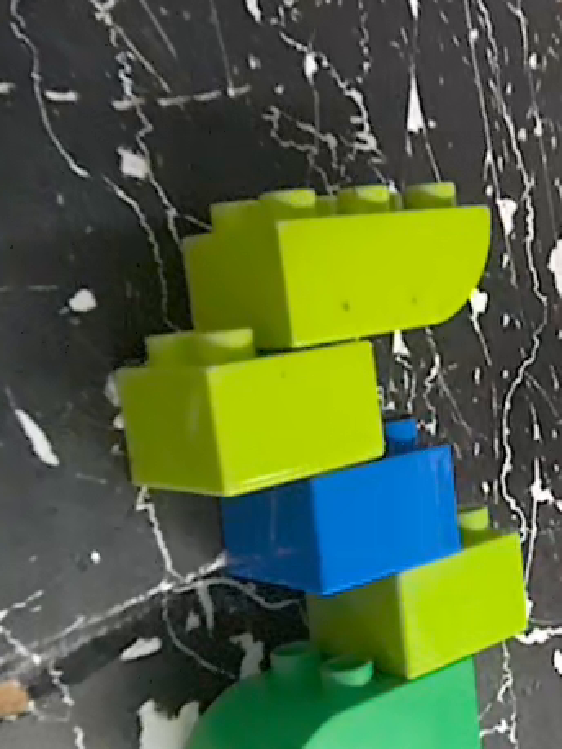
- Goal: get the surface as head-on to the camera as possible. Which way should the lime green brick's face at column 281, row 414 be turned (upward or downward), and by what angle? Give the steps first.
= Normal (right, down, forward): [0.53, -0.04, -0.85]
Result: turn it down by 1 degree
